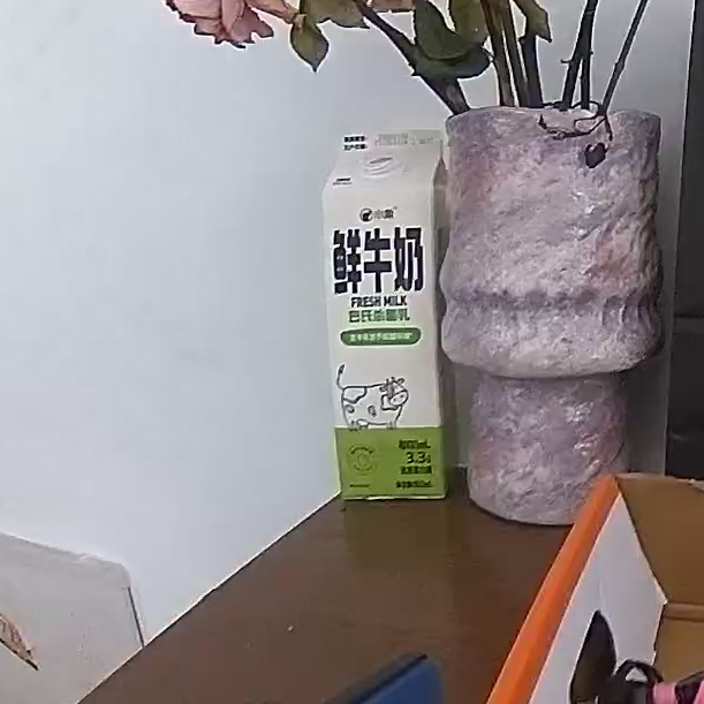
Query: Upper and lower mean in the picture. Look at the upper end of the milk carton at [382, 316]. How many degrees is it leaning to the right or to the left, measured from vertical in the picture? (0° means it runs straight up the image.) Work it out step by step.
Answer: Ends: upper [383, 132]; lower [392, 500]
Result: To the left by 1 degree
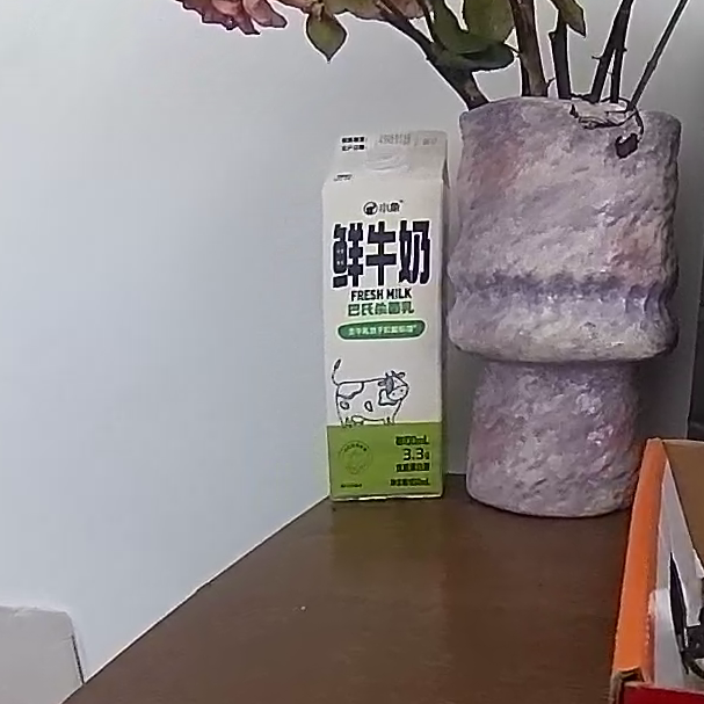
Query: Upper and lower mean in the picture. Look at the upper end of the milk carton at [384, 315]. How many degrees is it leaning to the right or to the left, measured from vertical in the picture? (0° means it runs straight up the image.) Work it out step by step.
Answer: Ends: upper [384, 133]; lower [391, 498]
Result: To the left by 1 degree
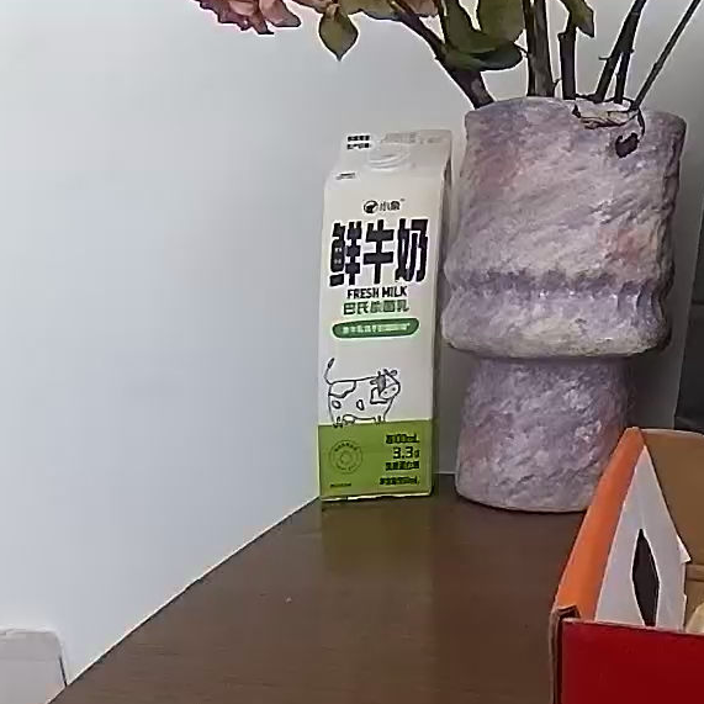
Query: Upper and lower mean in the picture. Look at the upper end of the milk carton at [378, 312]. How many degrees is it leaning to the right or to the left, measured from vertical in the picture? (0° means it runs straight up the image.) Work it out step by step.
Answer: Ends: upper [393, 131]; lower [375, 496]
Result: To the right by 3 degrees
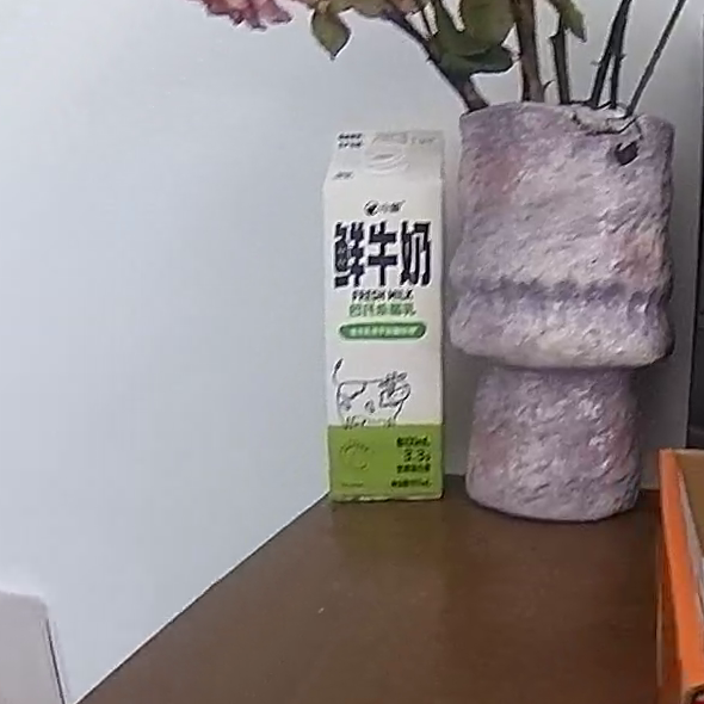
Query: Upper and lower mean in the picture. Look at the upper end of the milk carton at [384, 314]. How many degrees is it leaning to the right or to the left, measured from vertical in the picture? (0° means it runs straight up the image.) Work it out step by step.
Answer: Ends: upper [389, 131]; lower [383, 499]
Result: To the right by 1 degree
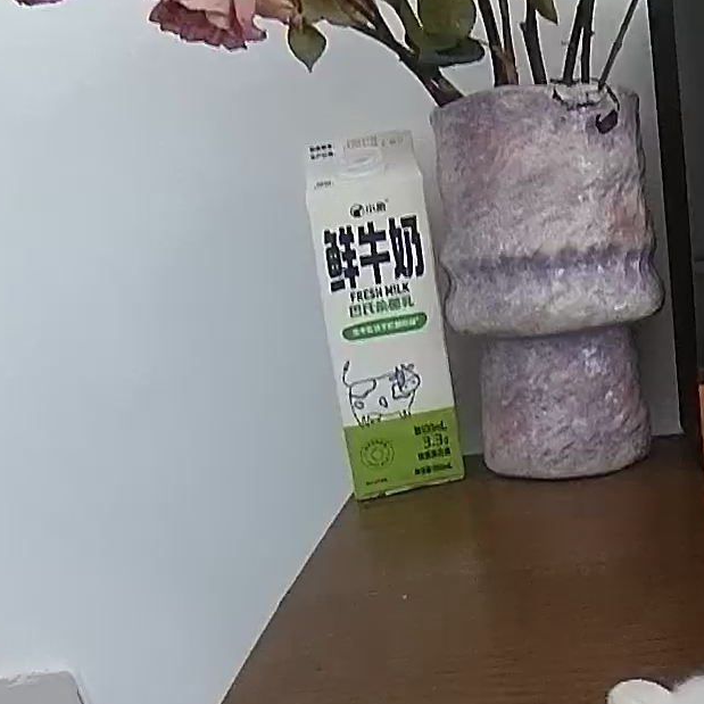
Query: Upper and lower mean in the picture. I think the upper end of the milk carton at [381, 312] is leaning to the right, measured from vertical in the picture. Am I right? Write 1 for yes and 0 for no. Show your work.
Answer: Ends: upper [355, 137]; lower [412, 488]
Result: 0
